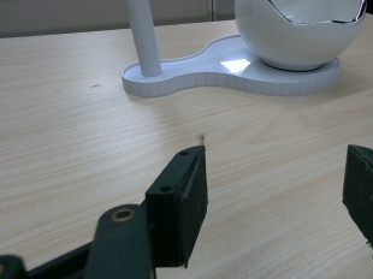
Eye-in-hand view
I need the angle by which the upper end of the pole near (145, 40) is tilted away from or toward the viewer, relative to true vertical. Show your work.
Ends: upper (136, 0); lower (152, 75)
Axis, lower to upper (right, down, forward): (-0.12, -0.81, -0.58)
Up: (-0.10, -0.80, -0.60)
Result: 1° away from the viewer.

